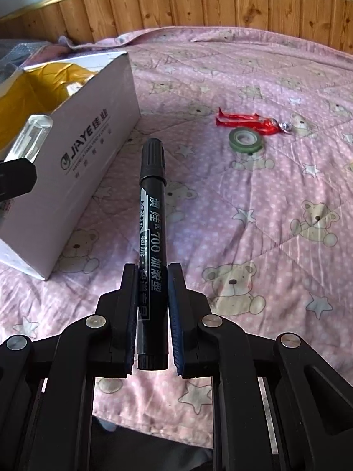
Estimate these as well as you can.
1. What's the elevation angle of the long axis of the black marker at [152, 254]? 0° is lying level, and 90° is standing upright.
7 degrees
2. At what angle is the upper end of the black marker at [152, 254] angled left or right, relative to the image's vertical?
0 degrees
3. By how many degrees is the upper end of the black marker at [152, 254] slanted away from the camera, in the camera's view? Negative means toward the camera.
25
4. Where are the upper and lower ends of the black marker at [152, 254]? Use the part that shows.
[151, 138] and [152, 370]
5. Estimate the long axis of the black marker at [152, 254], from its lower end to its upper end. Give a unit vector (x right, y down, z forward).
x=-0.05, y=-0.91, z=0.41
